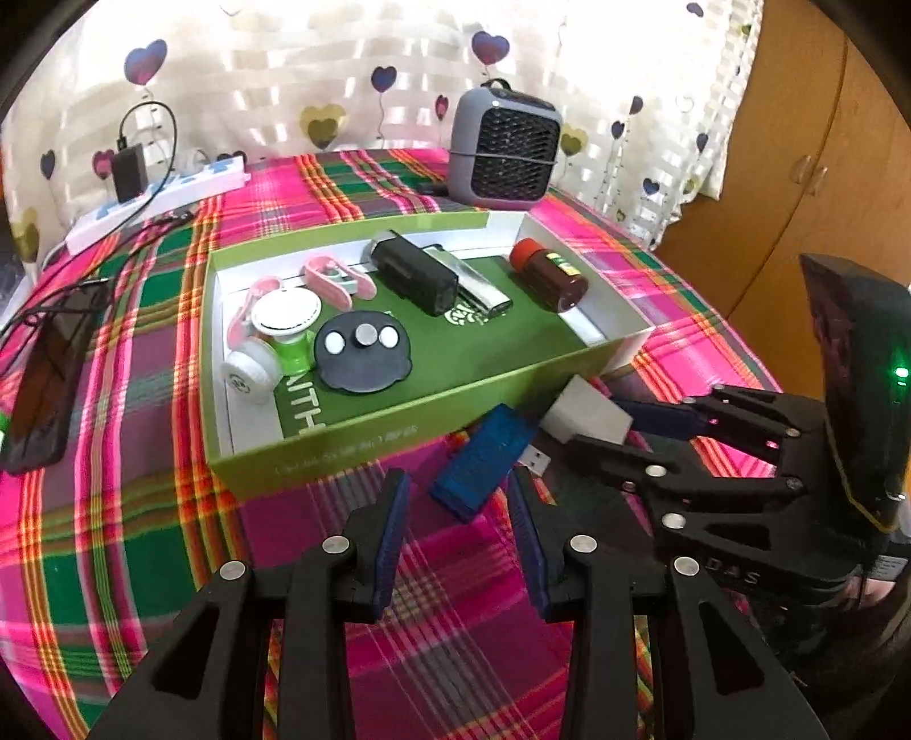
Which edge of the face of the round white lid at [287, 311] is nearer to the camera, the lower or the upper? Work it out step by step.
Normal (right, down, forward): [0.19, -0.65, -0.73]
Result: Lower.
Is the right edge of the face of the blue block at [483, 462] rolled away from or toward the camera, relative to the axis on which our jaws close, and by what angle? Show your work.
Normal (right, down, forward): [0.20, -0.60, -0.78]
Line between the fingertips: [1.00, 0.01, 0.02]
Result: Away by 11°.
